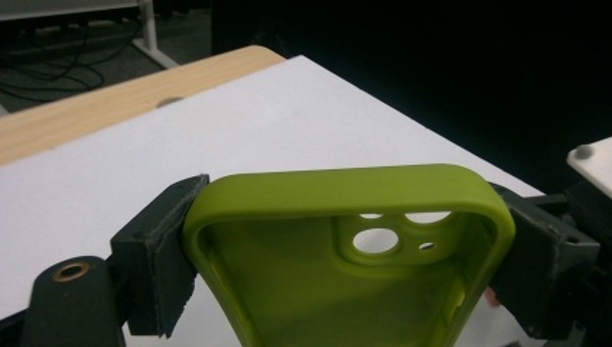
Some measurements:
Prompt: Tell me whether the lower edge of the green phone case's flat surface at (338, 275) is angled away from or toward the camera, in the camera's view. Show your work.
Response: Normal (right, down, forward): (-0.01, 0.58, -0.82)
Result: away

